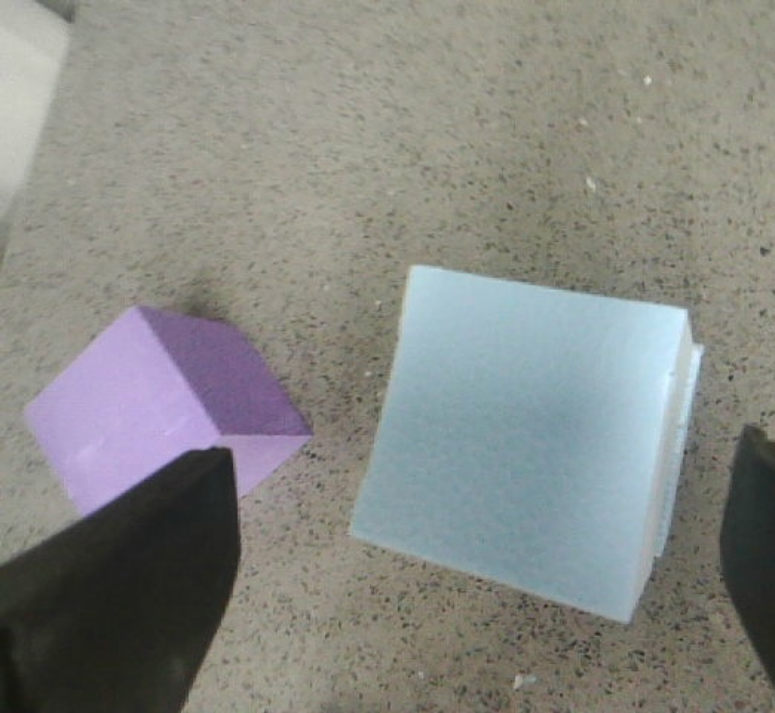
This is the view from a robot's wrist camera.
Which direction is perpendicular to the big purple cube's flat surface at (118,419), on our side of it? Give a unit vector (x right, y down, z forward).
(-0.40, -0.11, -0.91)
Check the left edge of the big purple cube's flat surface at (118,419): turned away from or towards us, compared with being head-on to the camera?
away
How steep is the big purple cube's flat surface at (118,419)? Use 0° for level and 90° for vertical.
1°
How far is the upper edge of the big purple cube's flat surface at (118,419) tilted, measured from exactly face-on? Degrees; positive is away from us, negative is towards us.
3
